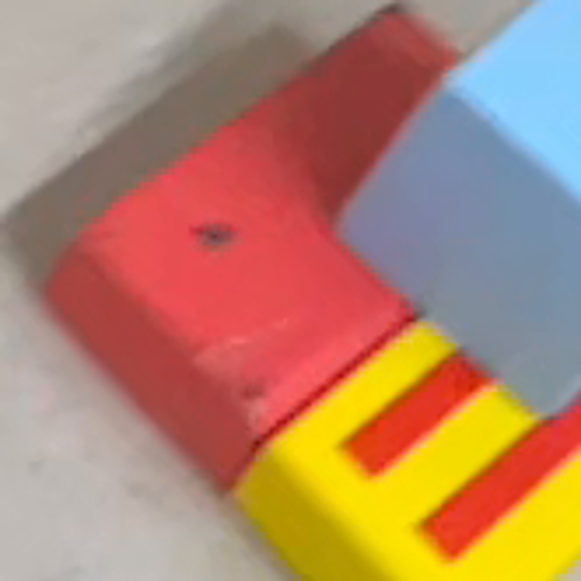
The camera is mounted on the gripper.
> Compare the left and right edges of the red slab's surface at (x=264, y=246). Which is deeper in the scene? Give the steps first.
Normal (right, down, forward): x=0.35, y=-0.52, z=-0.78
Result: The right edge
